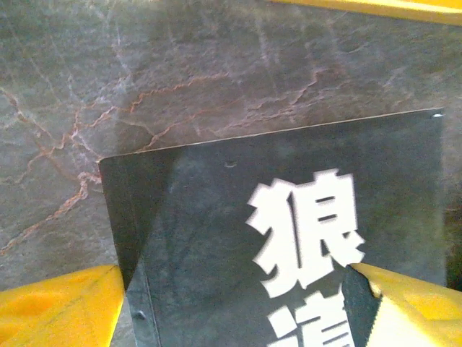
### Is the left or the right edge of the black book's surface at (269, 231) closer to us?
Left

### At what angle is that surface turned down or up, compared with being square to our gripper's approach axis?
20 degrees up

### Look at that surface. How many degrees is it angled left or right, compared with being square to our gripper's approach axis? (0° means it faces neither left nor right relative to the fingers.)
18 degrees right

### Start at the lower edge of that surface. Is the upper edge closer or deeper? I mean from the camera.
Closer

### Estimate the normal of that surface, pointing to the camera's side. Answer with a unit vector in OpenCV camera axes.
[0.27, 0.10, -0.96]

